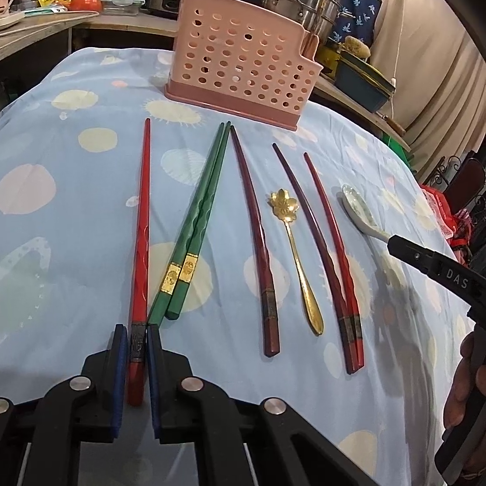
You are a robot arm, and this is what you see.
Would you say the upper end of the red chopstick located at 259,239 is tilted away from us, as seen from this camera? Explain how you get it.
Ends: upper 231,125; lower 272,356
Axis, lower to upper (right, down, forward): x=-0.10, y=-0.79, z=0.60
Result: yes
